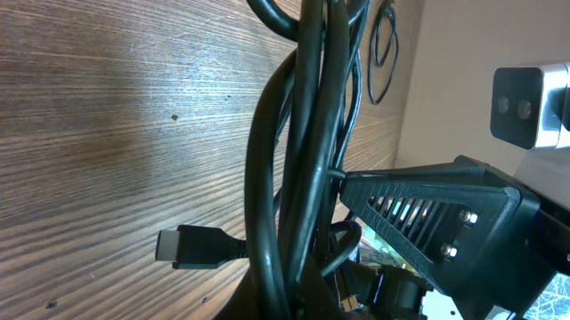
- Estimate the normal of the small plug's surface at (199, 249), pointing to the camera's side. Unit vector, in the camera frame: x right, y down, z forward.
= [0.53, -0.09, -0.85]
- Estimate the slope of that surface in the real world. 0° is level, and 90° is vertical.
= 32 degrees
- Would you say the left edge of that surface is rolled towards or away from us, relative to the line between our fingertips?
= towards
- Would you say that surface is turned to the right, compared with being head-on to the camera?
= yes
